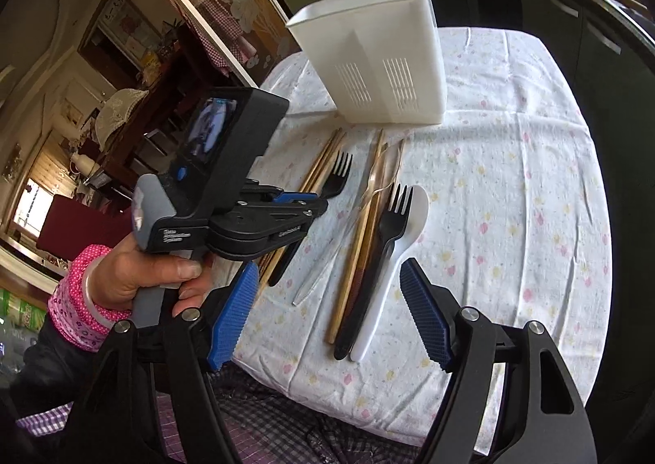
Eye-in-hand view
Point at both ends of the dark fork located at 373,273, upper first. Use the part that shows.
404,185 and 336,359
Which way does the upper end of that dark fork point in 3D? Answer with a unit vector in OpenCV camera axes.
(0.39, -0.89, 0.22)
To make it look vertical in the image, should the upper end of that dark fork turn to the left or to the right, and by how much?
Turn it left by 22 degrees.
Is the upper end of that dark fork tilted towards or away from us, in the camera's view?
Away.
